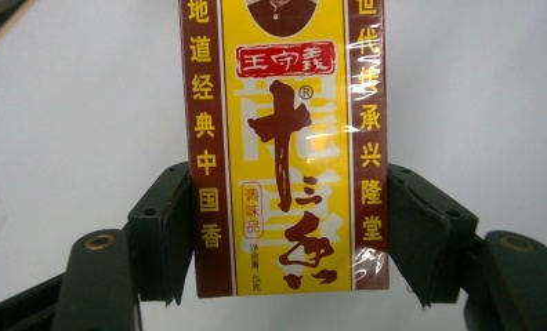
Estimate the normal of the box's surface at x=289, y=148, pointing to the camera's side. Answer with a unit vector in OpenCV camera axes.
(0.07, 0.11, -0.99)

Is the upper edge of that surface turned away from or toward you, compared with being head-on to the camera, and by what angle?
3 degrees toward

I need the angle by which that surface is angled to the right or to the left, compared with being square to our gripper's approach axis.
0 degrees

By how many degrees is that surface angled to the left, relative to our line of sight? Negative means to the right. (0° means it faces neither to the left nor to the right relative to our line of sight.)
-7

